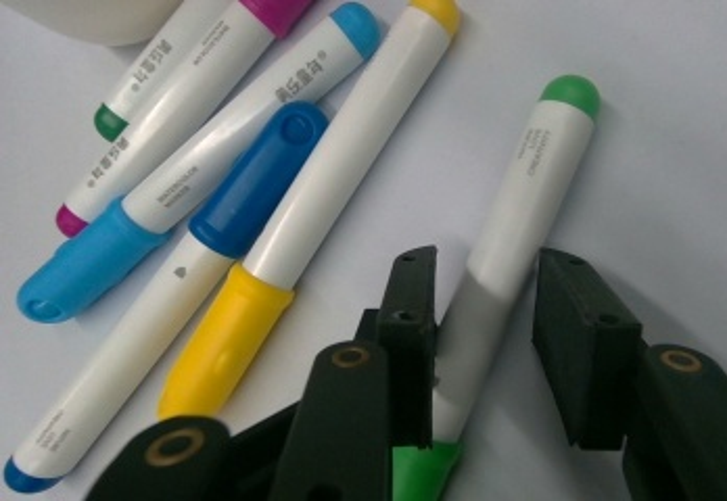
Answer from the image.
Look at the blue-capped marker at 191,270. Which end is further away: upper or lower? Lower.
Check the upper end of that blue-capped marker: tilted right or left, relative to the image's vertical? Right.
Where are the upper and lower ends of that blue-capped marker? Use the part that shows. 313,105 and 23,492
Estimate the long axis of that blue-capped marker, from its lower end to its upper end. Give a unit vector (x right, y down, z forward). x=0.60, y=-0.78, z=-0.18
